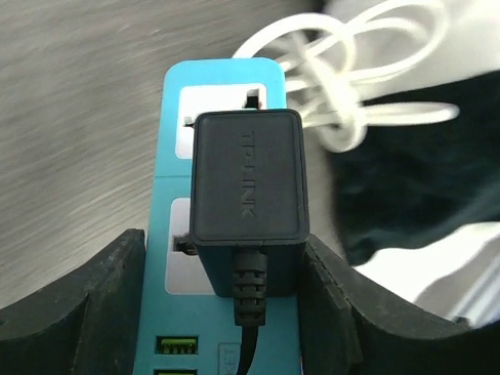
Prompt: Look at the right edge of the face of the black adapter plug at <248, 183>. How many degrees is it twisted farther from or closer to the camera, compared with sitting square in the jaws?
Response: 6 deg closer.

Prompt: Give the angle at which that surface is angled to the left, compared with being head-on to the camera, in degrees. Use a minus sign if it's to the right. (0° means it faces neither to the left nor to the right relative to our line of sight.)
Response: 3

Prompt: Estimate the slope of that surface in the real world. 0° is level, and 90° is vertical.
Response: 45 deg.

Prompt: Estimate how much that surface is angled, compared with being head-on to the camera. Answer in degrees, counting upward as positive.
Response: 26

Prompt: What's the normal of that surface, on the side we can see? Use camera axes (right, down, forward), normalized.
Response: x=-0.05, y=-0.43, z=-0.90

